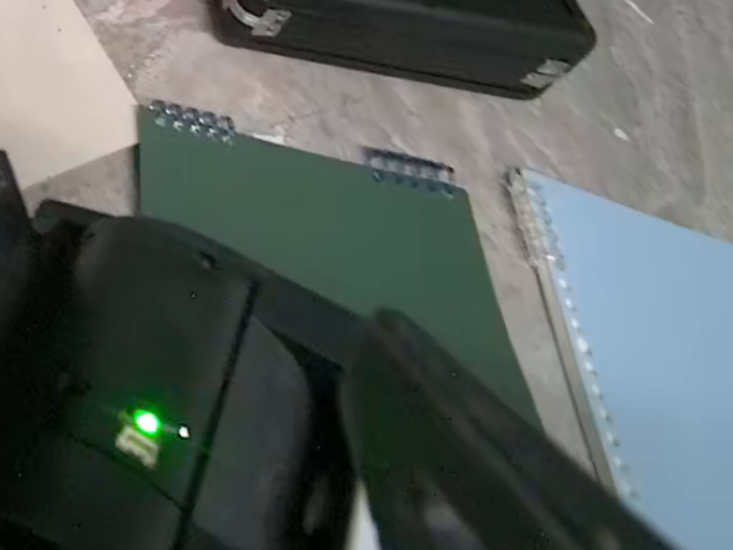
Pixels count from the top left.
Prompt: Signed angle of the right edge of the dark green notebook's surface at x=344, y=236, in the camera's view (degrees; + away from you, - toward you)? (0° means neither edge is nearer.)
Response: 35

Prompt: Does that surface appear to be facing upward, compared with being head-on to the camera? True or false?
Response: True.

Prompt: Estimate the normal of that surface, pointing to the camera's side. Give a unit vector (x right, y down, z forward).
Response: (0.53, -0.41, -0.74)

